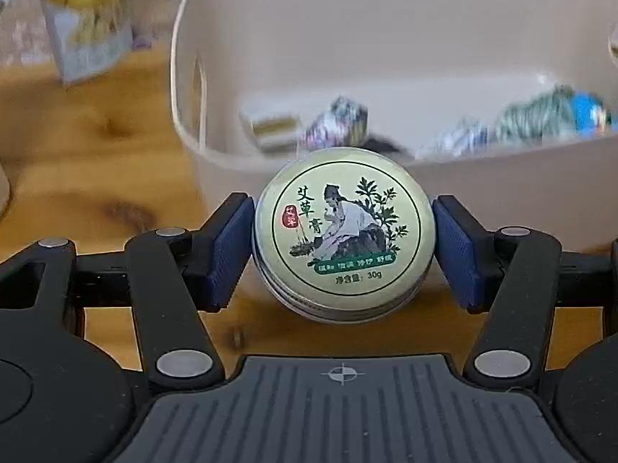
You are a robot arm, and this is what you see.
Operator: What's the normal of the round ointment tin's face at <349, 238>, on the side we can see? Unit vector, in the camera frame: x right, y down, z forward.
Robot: x=-0.01, y=-0.21, z=-0.98
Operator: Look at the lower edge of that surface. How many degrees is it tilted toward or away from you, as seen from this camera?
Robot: 12° toward
